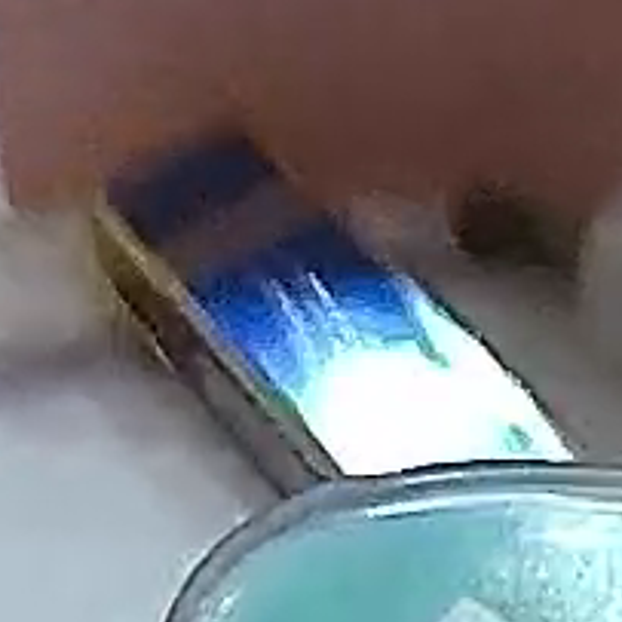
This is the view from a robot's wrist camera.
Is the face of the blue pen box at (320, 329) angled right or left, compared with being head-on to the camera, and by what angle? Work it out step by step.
Normal (right, down, forward): [-0.05, -0.63, -0.77]
Result: 3° left
